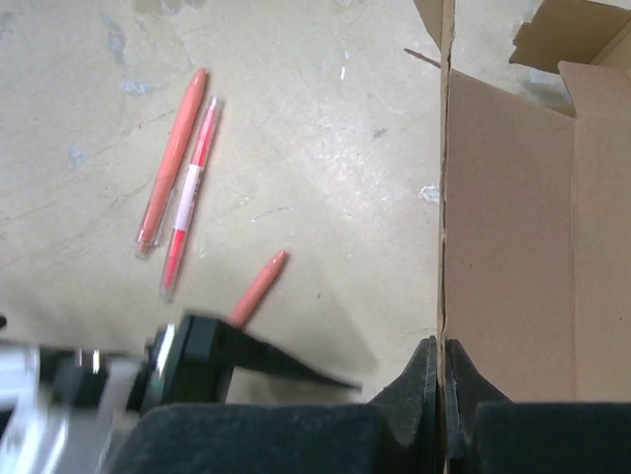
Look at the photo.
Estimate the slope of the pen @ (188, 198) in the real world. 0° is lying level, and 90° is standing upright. 1°
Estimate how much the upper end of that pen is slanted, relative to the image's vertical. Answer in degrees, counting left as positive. -14
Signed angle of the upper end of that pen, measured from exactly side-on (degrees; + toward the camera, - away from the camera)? 2
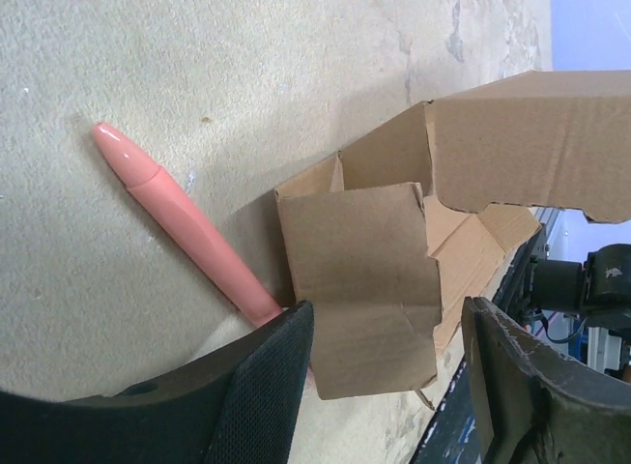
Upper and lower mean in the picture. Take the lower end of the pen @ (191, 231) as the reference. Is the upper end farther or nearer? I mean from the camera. Nearer
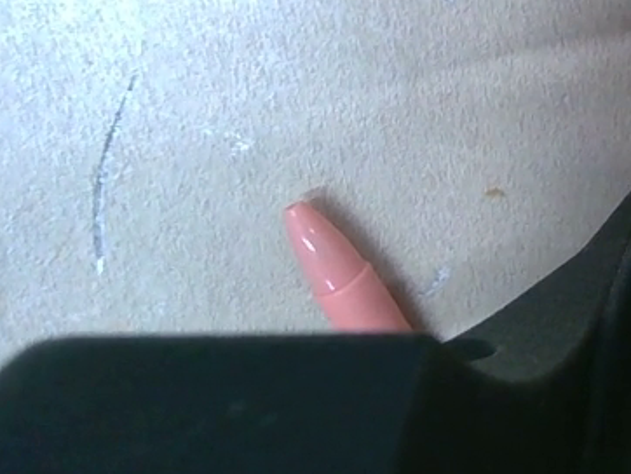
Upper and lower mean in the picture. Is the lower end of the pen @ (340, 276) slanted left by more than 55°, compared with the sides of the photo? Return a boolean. False
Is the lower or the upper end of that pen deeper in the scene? The lower end
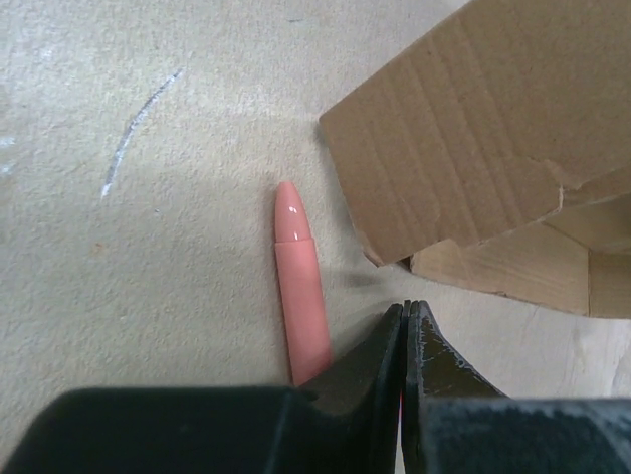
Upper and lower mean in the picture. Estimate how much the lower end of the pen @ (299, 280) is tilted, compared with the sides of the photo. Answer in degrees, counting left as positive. -8
